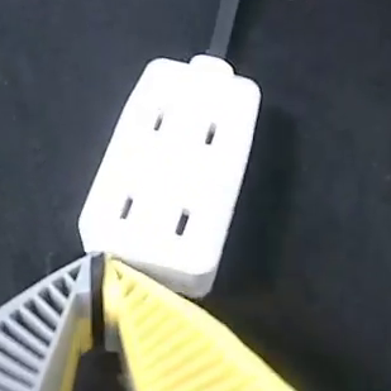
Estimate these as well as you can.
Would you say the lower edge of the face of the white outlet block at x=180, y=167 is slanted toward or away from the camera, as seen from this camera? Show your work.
Normal (right, down, forward): (0.02, -0.37, -0.93)
Result: toward
